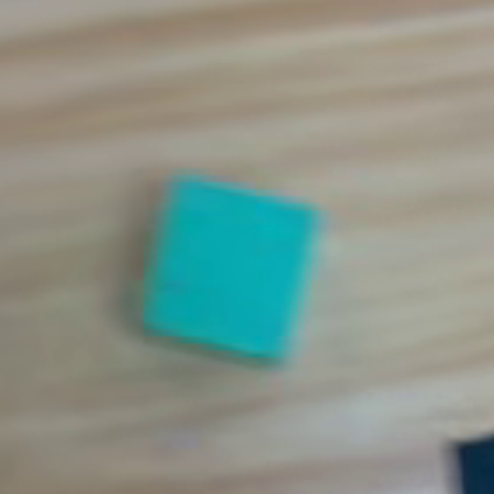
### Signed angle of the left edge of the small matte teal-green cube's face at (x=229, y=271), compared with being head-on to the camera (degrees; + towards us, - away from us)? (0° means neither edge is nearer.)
2

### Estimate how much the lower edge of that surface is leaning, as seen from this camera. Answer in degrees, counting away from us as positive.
-9

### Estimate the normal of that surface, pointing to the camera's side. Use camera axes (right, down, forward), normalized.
[0.04, -0.16, -0.99]

